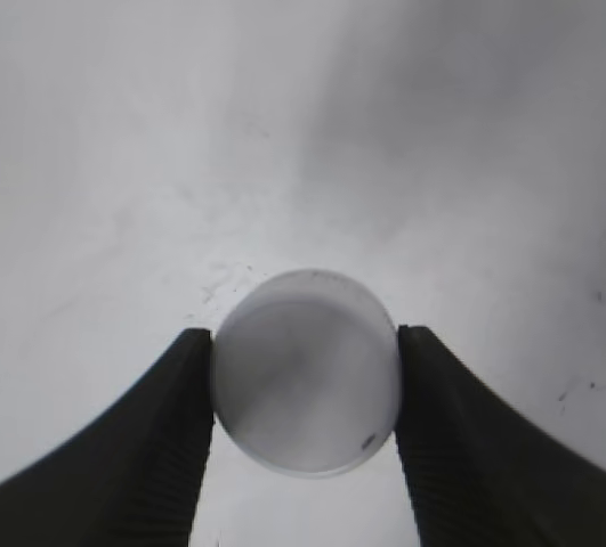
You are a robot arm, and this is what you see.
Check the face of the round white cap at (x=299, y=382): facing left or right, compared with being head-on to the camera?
left
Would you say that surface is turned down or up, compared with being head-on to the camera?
down
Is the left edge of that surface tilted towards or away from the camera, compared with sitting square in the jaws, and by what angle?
9 degrees away
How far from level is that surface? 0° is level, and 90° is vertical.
13 degrees
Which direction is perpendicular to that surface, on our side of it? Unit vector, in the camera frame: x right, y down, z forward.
x=-0.15, y=0.11, z=-0.98
